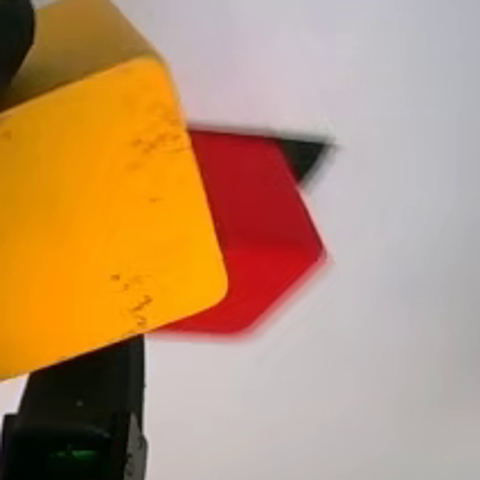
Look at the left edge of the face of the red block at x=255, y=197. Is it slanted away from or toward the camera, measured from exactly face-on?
Toward.
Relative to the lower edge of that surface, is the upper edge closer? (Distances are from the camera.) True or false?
False.
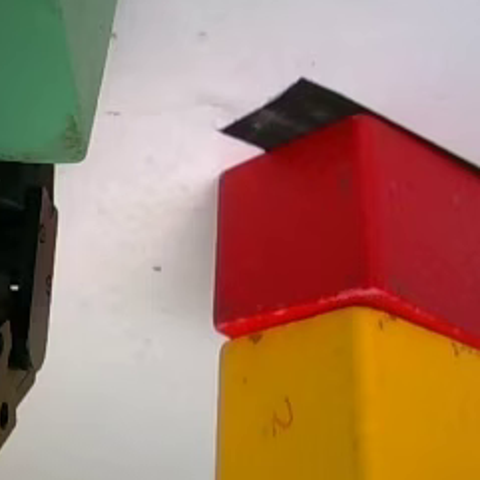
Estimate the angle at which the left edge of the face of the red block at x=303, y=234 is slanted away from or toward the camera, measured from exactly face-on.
45° away.
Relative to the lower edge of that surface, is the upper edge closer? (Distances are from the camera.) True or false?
False.
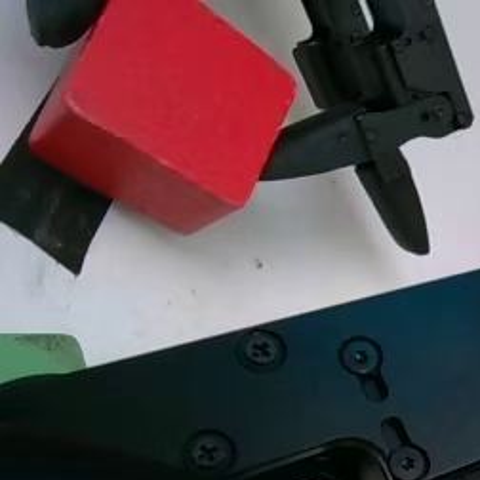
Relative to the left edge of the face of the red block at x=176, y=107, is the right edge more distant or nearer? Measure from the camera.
More distant.
